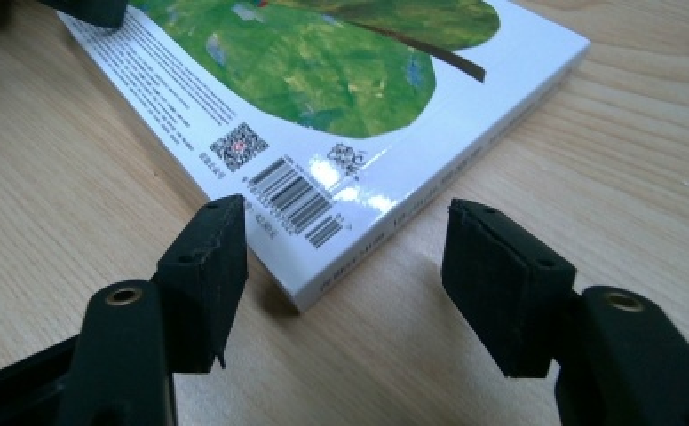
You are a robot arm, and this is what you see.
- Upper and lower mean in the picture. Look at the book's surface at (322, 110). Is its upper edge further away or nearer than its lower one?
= further away
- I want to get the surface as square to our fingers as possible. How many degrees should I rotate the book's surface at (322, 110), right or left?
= turn it 10 deg right
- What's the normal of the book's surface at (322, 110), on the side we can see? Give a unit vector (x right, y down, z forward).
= [-0.04, -0.44, -0.90]
